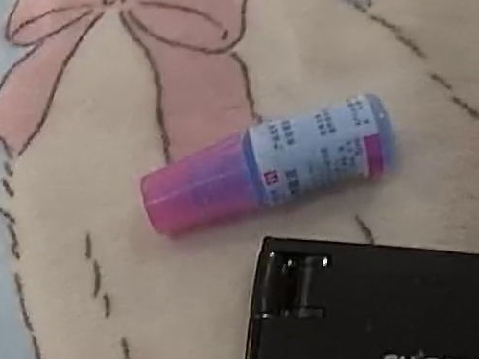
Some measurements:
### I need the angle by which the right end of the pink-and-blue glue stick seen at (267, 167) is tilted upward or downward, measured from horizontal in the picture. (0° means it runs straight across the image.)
Upward by 19 deg.

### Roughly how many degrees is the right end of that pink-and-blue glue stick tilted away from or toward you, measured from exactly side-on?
Toward me by 5 deg.

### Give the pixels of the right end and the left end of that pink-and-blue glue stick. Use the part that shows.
(392, 128) and (145, 213)

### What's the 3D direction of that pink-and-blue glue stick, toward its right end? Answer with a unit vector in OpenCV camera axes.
[0.94, -0.31, -0.13]

